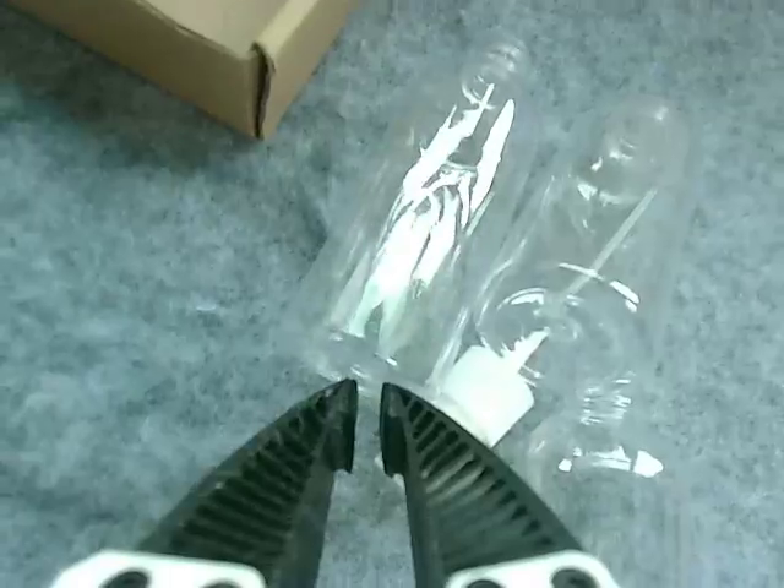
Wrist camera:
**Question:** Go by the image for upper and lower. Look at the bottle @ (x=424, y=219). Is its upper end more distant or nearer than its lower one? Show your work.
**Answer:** Ends: upper (x=513, y=37); lower (x=343, y=384)
Axis, lower to upper (right, down, forward): [0.41, -0.83, 0.37]
Result: More distant.

